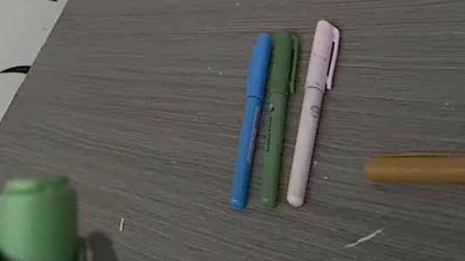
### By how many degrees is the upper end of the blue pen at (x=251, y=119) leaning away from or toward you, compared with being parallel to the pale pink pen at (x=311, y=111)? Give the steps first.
Ends: upper (x=265, y=33); lower (x=236, y=209)
Axis, lower to upper (right, down, forward): x=0.21, y=-0.87, z=0.44
Other ends: upper (x=330, y=21); lower (x=292, y=205)
Other axis, lower to upper: x=0.30, y=-0.86, z=0.41
Result: Away from me by 2 degrees

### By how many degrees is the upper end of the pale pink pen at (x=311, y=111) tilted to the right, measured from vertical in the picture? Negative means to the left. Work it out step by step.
Ends: upper (x=330, y=21); lower (x=292, y=205)
Result: 12

